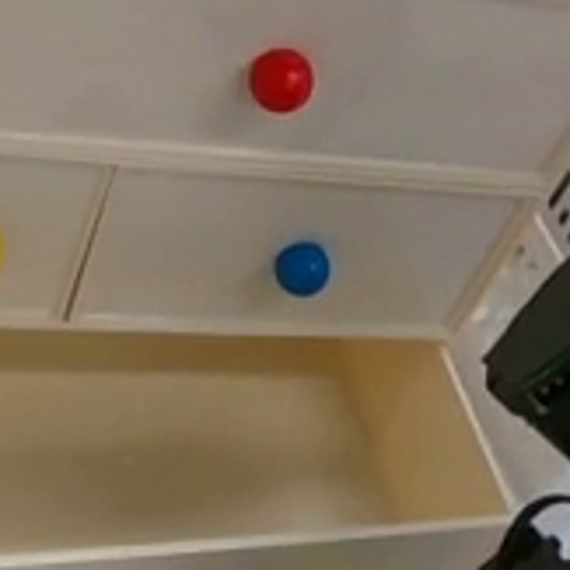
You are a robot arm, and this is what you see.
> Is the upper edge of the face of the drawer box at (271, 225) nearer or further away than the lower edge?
nearer
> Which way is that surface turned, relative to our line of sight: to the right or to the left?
right
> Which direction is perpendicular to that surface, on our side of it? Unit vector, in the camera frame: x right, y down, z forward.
x=0.22, y=0.76, z=-0.61
